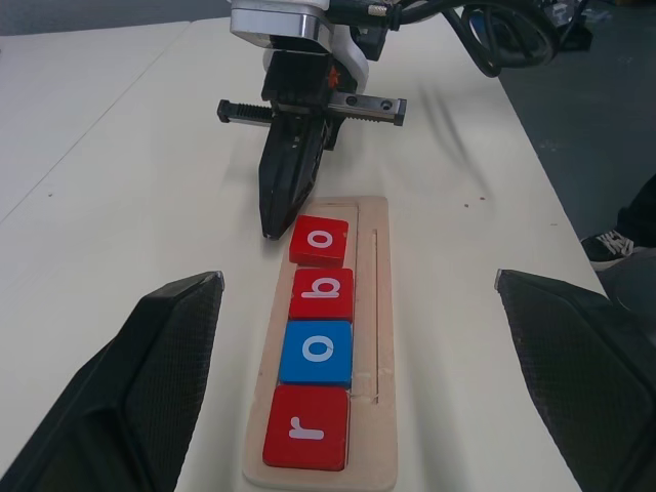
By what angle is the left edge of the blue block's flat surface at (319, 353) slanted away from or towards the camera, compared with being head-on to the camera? 7° away
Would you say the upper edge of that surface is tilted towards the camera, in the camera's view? Nope
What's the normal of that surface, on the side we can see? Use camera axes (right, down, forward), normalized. (-0.09, -0.71, -0.70)
